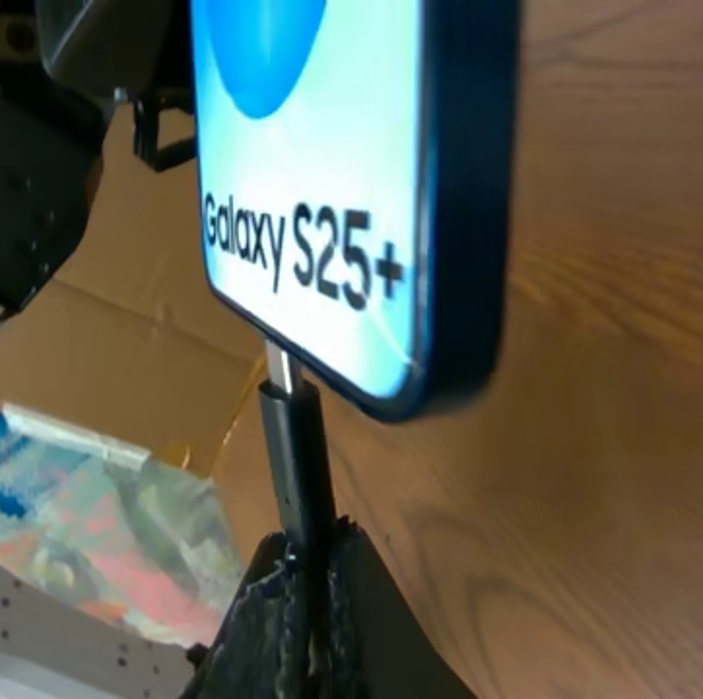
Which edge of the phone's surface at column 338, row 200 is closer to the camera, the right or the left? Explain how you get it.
Normal (right, down, forward): (-0.87, 0.14, -0.47)
Result: right
